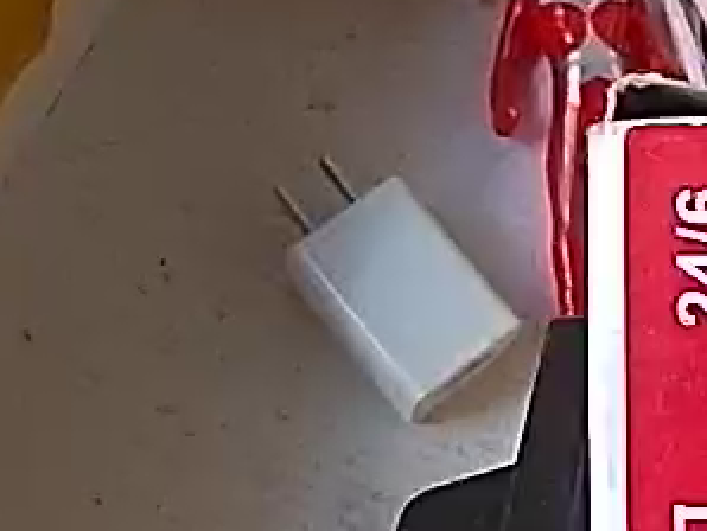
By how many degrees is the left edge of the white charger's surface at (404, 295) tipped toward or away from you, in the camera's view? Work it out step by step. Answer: Normal (right, down, forward): x=0.01, y=-0.30, z=-0.95
Result: 2° toward
